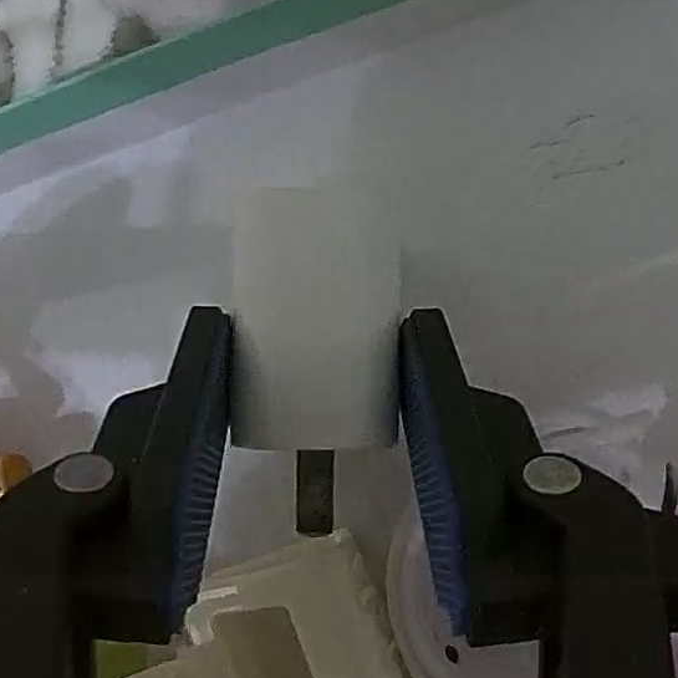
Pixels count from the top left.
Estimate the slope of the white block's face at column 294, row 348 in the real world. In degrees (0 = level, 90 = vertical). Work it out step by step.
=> Normal (right, down, forward): [-0.16, 0.01, -0.99]
Up: [-0.17, -0.10, -0.98]
Result: 6°
